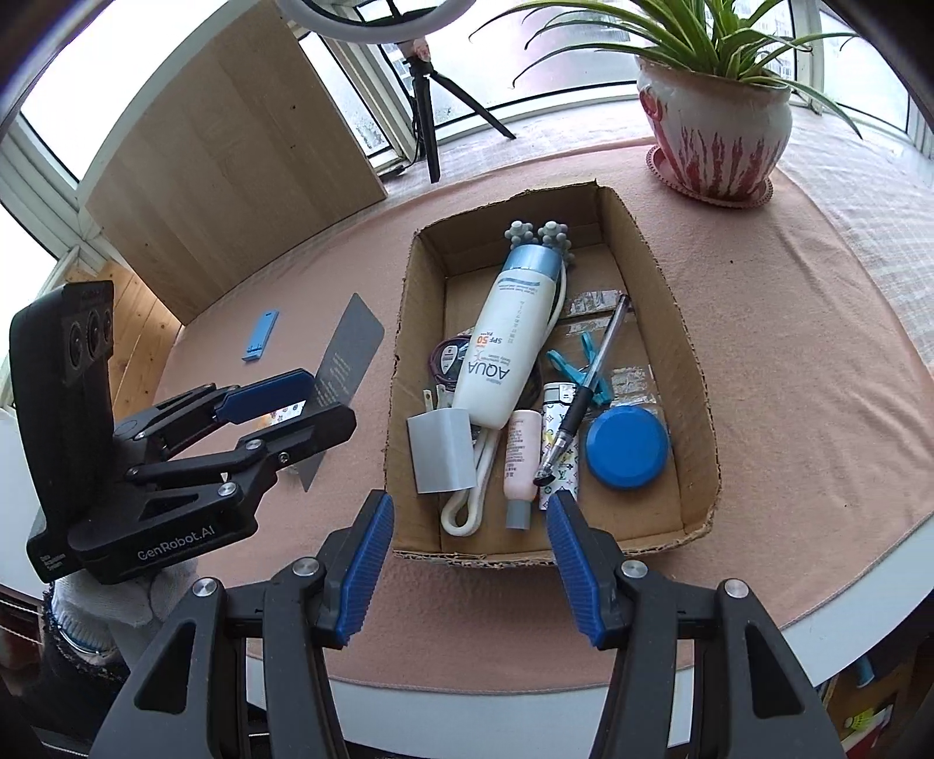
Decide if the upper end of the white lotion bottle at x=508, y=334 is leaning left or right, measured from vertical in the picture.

Right

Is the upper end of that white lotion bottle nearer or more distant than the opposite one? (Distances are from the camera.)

More distant

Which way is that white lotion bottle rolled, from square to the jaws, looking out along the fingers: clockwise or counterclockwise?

Clockwise

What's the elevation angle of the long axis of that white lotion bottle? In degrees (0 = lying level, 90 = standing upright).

2°

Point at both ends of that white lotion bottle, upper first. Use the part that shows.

x=542, y=245 and x=474, y=424

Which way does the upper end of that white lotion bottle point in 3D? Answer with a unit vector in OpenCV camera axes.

x=0.35, y=-0.88, z=0.31

